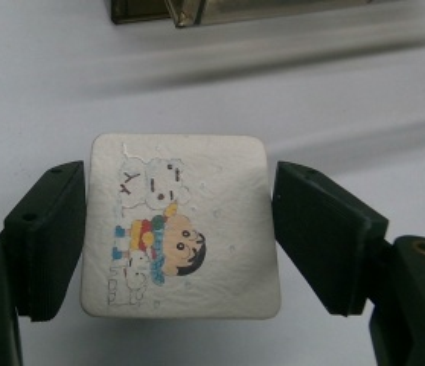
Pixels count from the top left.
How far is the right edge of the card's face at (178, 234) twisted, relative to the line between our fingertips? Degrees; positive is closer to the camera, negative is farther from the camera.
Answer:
-3
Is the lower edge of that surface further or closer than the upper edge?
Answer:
Closer
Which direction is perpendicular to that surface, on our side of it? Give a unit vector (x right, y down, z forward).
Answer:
[0.20, -0.36, -0.91]
